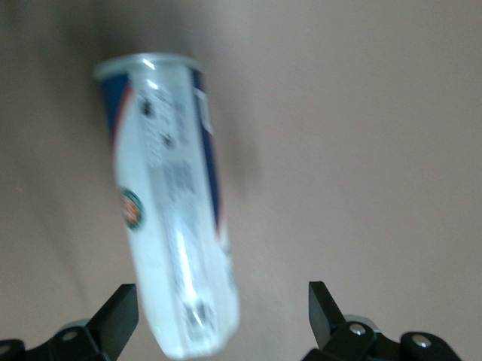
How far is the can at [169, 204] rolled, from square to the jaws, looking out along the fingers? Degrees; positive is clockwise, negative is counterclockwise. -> -6
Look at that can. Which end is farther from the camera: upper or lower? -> the lower end
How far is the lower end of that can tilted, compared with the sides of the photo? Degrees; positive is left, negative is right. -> -9
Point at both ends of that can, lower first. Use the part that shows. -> [195, 359] and [146, 53]
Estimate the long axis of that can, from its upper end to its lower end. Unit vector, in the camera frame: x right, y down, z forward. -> x=0.12, y=0.98, z=0.14
